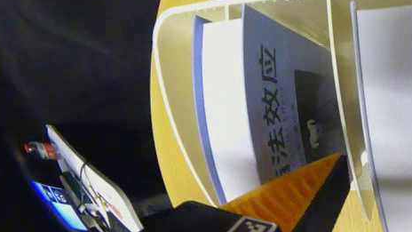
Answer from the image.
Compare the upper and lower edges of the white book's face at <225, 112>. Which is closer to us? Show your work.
Normal (right, down, forward): [-0.70, 0.12, -0.71]
Result: The upper edge.

